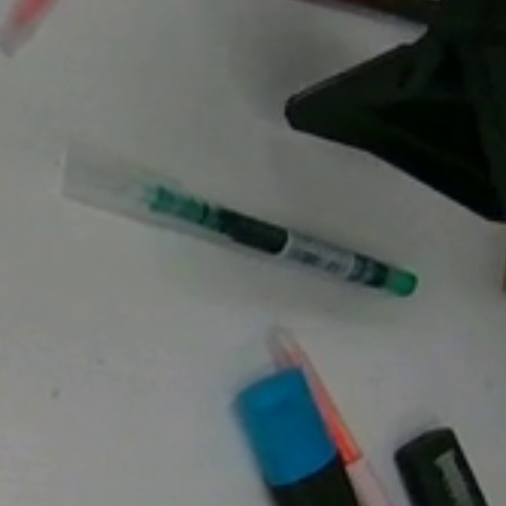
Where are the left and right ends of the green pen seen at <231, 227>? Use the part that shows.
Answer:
<60, 171> and <415, 287>
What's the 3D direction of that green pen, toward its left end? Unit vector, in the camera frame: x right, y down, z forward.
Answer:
(-0.81, -0.29, -0.52)
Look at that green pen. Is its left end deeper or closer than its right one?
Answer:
Closer.
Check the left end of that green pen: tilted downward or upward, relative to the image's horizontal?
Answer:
Up.
